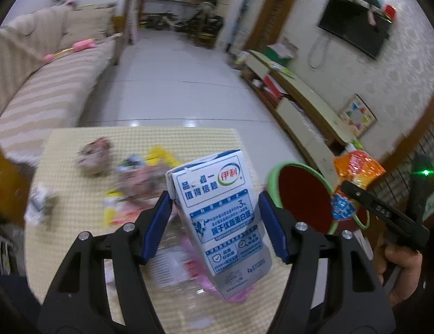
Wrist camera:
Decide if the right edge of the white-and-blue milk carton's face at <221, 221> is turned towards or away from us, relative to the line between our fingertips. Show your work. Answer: Normal (right, down, forward): (0.40, -0.14, -0.91)
Line between the fingertips: (1.00, 0.01, 0.02)
Result: away
